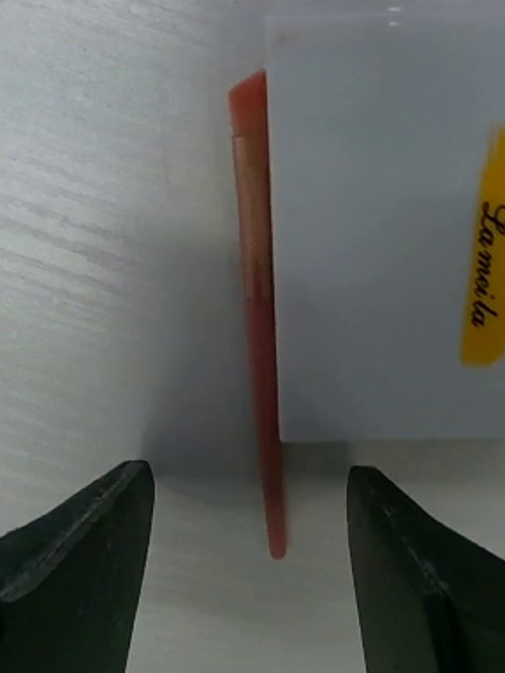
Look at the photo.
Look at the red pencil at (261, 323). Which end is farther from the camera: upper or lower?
the lower end

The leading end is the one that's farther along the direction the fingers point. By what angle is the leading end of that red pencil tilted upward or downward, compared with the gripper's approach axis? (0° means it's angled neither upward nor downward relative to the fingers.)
73 degrees upward

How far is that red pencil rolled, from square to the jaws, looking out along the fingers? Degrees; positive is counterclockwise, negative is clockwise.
3

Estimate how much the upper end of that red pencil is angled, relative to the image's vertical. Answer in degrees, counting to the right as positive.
-4

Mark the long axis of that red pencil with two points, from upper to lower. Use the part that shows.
(243, 72) and (277, 558)

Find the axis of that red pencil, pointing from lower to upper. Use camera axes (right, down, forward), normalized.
[-0.07, -0.88, -0.48]

